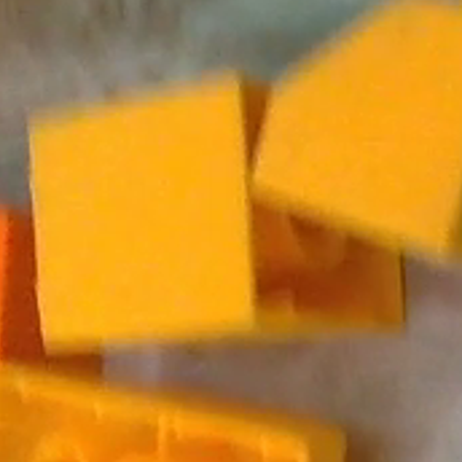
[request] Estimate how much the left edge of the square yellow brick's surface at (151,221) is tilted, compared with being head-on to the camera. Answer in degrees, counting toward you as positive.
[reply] -49
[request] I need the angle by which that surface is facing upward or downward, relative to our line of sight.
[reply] Up by 8°
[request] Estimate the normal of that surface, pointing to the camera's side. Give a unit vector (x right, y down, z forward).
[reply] [-0.71, -0.10, -0.70]
